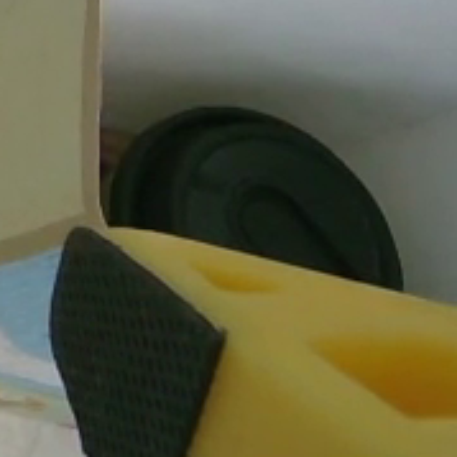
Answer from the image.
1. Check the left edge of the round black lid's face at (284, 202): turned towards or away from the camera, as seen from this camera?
towards the camera
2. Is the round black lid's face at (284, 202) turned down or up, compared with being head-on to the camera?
up
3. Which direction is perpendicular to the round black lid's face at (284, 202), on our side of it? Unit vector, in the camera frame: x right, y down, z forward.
(0.56, -0.21, -0.80)
